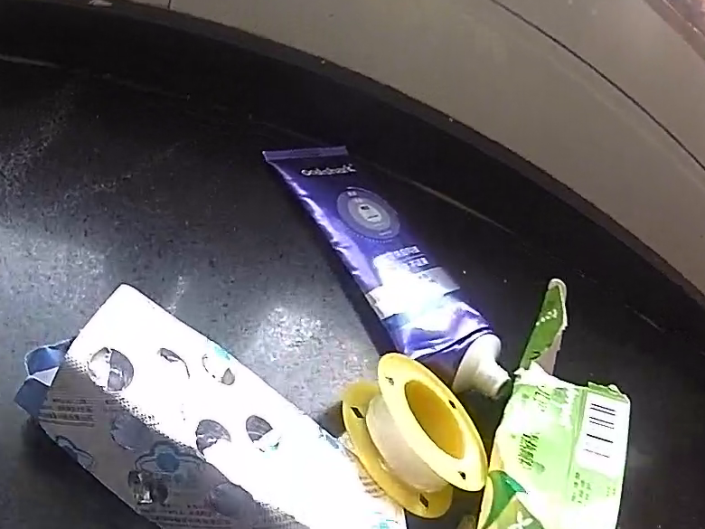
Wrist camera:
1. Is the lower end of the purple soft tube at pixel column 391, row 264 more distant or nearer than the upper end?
Nearer
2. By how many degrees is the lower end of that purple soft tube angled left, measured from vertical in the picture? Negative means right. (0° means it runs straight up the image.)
-37
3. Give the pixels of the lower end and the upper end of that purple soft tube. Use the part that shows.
column 486, row 402 and column 284, row 134
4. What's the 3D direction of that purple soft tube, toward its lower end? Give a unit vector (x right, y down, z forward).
[0.53, 0.73, -0.44]
